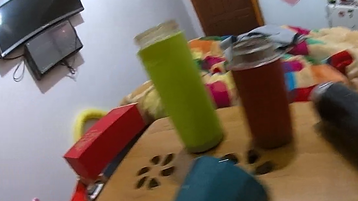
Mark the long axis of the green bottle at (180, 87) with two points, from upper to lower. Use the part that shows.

(153, 27) and (209, 149)

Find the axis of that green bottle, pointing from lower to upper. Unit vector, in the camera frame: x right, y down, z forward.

(-0.42, -0.85, -0.31)

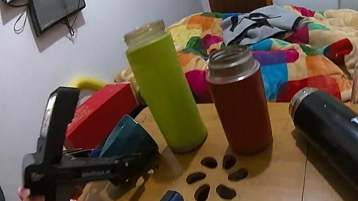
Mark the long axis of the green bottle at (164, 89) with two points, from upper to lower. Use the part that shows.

(141, 27) and (192, 149)

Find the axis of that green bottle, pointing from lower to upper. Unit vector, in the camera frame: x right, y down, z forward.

(-0.36, -0.83, -0.42)

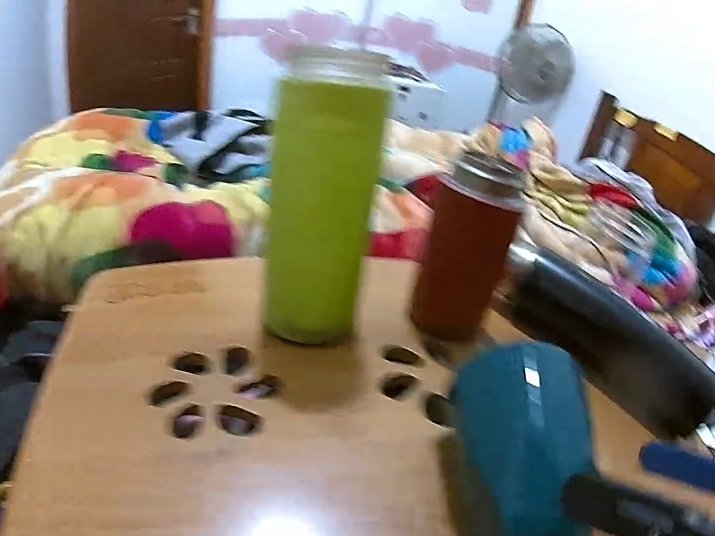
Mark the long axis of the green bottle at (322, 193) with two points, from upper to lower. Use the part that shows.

(344, 48) and (304, 343)

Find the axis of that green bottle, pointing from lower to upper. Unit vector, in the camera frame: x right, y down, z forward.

(0.16, -0.87, -0.46)

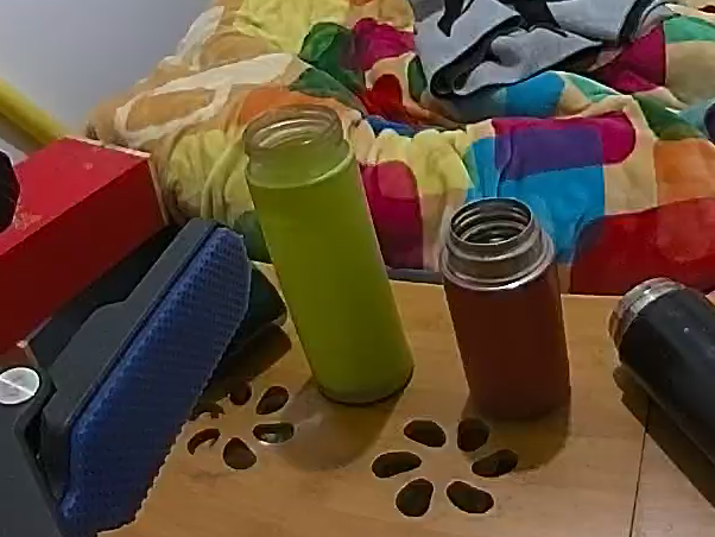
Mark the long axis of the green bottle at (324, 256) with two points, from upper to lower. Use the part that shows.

(289, 107) and (368, 403)

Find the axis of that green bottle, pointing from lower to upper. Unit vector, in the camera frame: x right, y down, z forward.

(-0.19, -0.81, -0.55)

